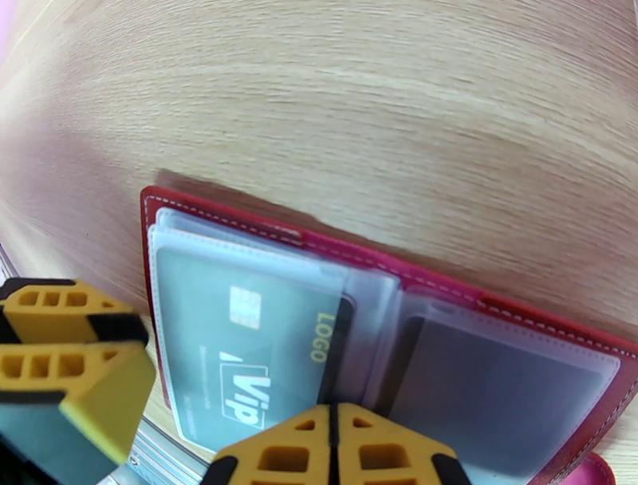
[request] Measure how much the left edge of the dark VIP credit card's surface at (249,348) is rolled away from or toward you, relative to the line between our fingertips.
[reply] 13° away from me.
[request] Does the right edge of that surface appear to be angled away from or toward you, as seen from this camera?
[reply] Toward me.
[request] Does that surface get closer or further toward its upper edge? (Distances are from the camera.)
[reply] Closer.
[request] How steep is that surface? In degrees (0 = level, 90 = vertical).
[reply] 9°.
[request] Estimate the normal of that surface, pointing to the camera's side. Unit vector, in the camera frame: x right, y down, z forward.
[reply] x=-0.26, y=0.30, z=-0.92
